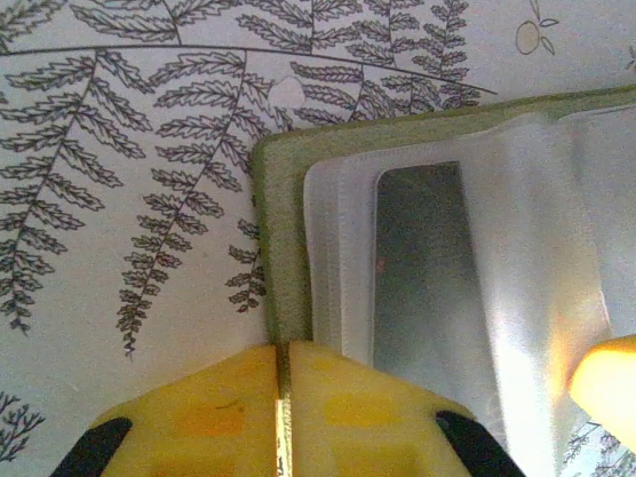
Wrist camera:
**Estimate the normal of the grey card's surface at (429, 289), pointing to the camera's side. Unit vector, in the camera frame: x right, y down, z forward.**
x=0.51, y=0.23, z=-0.83

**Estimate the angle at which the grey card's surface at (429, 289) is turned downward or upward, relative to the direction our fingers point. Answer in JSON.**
{"direction": "up", "degrees": 15}

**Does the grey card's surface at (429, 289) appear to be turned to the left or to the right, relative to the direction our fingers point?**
Right

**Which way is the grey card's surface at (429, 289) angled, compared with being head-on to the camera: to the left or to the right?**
Right

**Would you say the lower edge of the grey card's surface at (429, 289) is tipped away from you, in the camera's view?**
Yes

